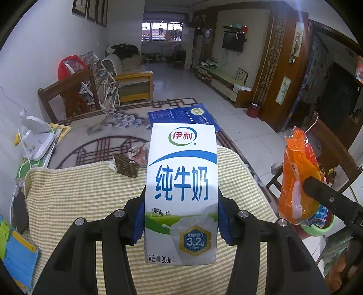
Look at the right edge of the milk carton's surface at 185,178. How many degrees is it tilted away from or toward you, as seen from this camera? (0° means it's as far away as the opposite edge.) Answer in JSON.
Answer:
{"direction": "away", "degrees": 4}
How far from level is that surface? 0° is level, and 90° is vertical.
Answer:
25°
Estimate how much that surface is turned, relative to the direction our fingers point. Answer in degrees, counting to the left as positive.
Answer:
-2
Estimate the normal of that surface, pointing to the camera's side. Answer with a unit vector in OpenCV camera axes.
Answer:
[0.04, -0.35, -0.93]
